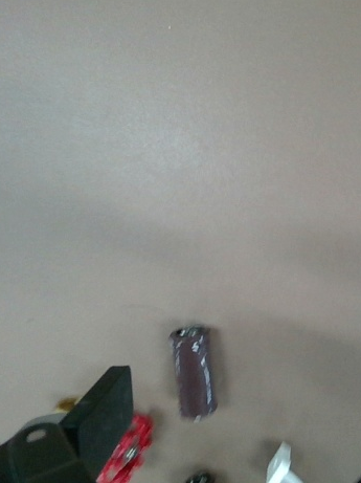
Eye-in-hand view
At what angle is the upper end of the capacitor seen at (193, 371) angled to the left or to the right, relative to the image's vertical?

6 deg to the left.

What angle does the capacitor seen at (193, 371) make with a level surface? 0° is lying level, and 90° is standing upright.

2 deg.

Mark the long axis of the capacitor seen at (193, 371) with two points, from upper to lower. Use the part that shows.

(188, 325) and (199, 419)

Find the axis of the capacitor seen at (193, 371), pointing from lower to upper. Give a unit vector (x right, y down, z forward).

(-0.11, -0.99, -0.04)

